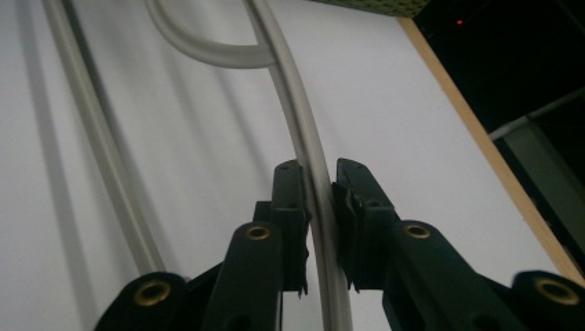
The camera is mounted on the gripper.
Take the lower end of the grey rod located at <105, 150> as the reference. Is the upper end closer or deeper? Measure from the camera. deeper
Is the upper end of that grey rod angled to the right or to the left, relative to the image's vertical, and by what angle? to the left by 21 degrees
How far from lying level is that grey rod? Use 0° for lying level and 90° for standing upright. 1 degree
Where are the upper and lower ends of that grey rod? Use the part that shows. <48, 0> and <152, 274>
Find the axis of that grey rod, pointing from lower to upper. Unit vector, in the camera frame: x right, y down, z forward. [-0.45, -0.87, 0.19]
